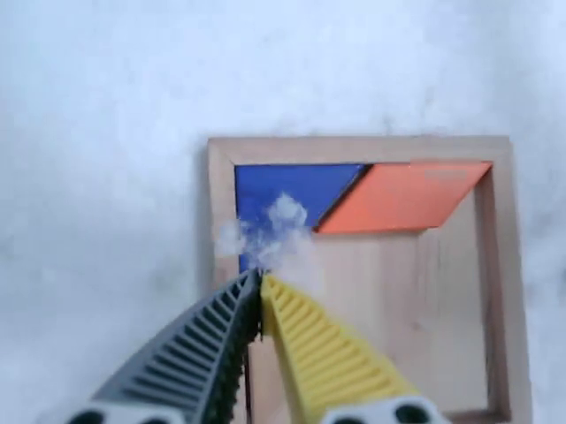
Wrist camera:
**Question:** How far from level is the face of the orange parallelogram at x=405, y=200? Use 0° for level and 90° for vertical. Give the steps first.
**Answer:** Normal (right, down, forward): [0.19, 0.08, -0.98]
Up: [0.15, 0.01, -0.99]
Result: 5 degrees.

